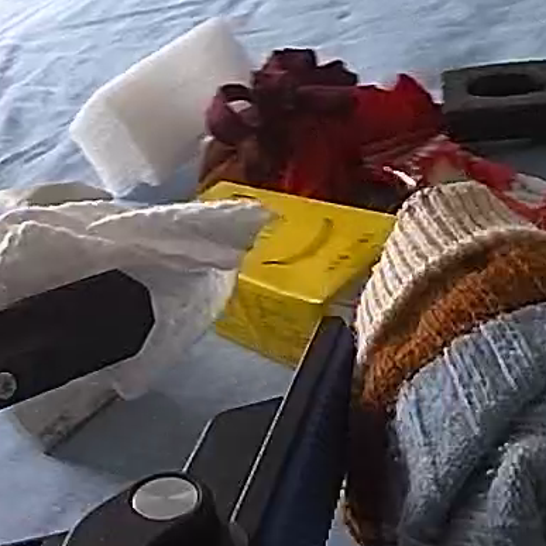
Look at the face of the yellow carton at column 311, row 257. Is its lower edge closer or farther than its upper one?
closer
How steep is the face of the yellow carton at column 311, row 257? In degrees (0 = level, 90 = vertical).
5°
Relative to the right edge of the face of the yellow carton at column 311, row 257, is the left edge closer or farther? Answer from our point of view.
farther
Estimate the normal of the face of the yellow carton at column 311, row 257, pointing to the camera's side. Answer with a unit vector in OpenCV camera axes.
x=-0.42, y=-0.78, z=-0.46
